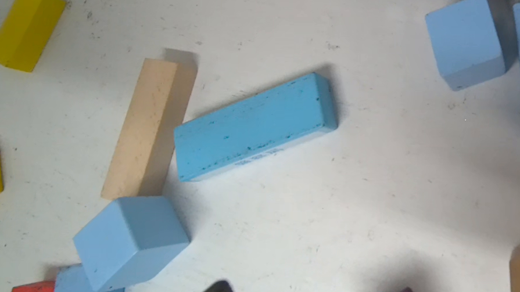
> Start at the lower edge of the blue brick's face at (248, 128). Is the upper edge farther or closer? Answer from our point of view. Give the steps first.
Normal (right, down, forward): [-0.58, -0.09, -0.81]
Result: Farther.
